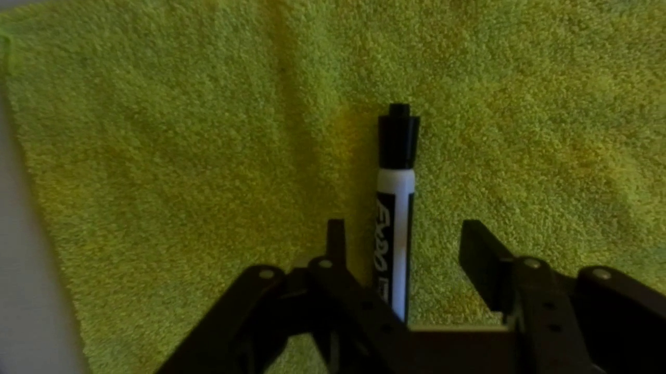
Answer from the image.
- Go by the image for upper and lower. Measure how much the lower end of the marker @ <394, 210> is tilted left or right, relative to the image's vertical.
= left by 2 degrees
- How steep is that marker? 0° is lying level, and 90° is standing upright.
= 1 degree
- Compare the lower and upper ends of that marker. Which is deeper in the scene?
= lower
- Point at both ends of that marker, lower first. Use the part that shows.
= <391, 320> and <397, 104>
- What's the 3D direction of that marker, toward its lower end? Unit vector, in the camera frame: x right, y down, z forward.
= [0.00, 0.99, 0.17]
